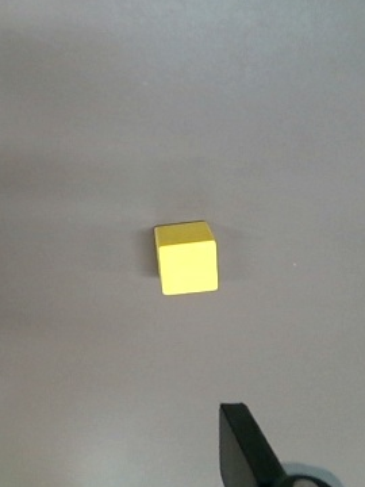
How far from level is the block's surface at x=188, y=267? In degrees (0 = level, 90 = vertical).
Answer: 1°
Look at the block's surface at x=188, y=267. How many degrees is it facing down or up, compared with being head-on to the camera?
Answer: 26° down
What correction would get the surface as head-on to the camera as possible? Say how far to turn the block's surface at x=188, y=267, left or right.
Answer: turn it 7° left
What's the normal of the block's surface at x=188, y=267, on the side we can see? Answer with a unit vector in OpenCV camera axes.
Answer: [0.10, 0.39, -0.91]
